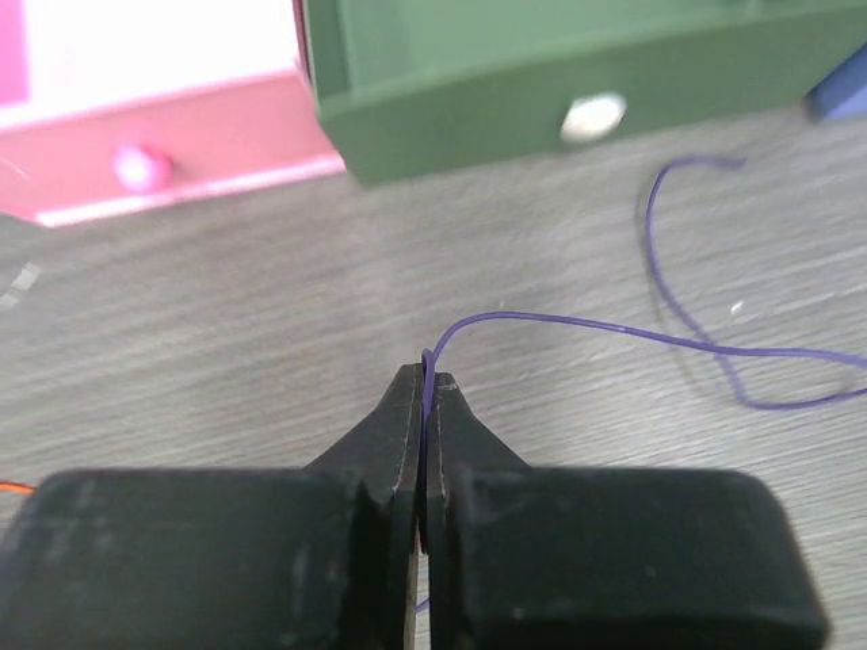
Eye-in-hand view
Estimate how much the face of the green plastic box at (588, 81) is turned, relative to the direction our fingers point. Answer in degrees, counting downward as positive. 32
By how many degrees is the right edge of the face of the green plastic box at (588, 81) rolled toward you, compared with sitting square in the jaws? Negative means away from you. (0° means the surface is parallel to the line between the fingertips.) -10
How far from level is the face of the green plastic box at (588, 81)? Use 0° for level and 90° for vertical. 89°.
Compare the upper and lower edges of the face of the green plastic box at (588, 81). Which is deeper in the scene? Lower.
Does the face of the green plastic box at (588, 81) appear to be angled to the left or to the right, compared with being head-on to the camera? Right.
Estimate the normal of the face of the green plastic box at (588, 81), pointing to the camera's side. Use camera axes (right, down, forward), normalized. [0.16, 0.98, -0.13]
